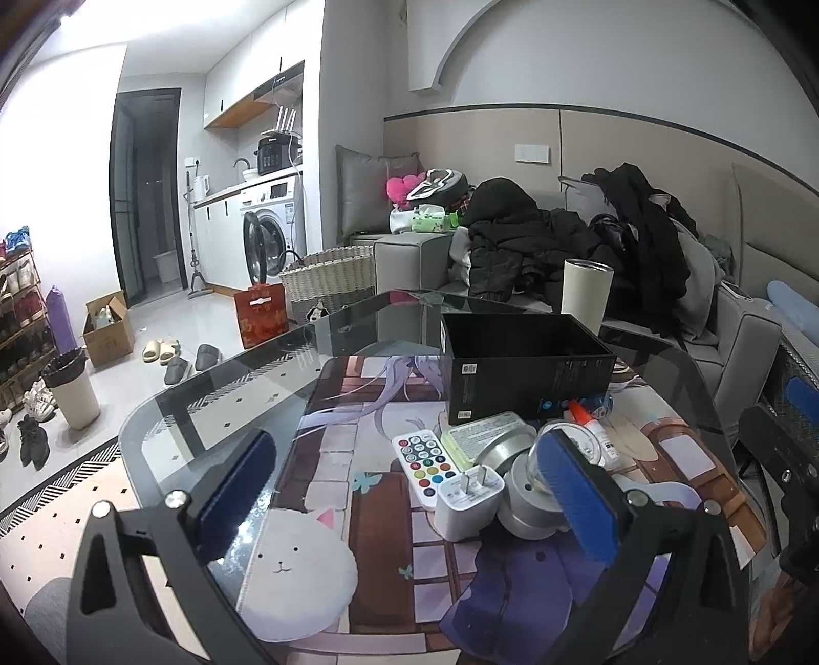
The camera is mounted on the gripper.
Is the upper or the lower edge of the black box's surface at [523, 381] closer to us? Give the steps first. Normal (right, down, forward): [0.00, 0.37, -0.93]
Result: Upper
